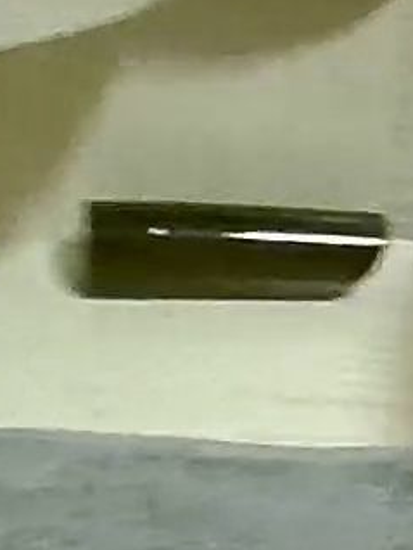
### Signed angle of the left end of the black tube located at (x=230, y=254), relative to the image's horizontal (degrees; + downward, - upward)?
-1

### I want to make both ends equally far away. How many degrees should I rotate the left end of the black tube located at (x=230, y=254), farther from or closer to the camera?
turn it farther from the camera by 3°

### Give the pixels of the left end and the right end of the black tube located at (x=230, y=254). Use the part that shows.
(x=73, y=251) and (x=387, y=259)

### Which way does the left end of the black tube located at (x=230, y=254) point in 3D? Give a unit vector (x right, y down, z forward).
x=-1.00, y=-0.02, z=-0.04

